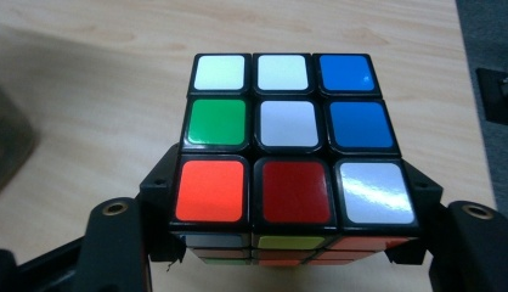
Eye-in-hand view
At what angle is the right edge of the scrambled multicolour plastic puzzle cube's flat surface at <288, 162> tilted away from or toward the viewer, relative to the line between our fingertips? toward the viewer by 3°
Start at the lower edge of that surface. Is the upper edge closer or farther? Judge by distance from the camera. farther
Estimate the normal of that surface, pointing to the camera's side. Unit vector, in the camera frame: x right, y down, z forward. x=-0.03, y=-0.51, z=-0.86
